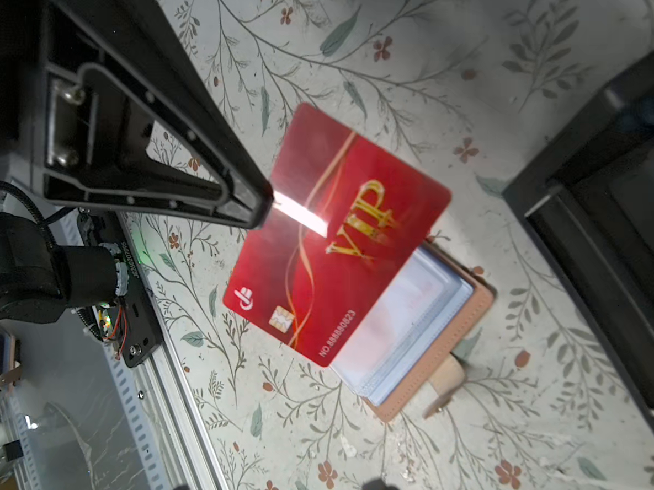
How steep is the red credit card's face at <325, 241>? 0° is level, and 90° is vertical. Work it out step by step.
Normal (right, down, forward): [-0.17, 0.36, -0.92]
Up: [-0.51, -0.03, -0.86]
Result: 31°.

